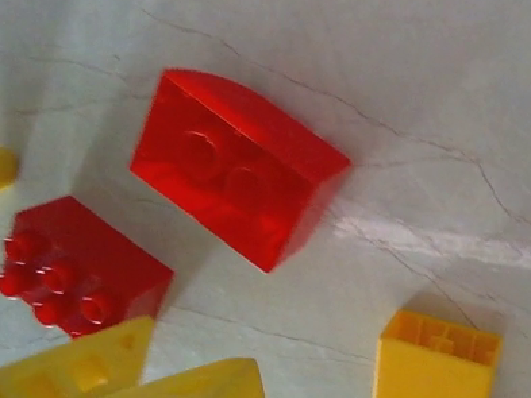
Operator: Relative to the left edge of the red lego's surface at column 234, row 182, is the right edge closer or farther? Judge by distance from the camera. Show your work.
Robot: Normal (right, down, forward): x=-0.56, y=0.29, z=-0.77
Result: closer
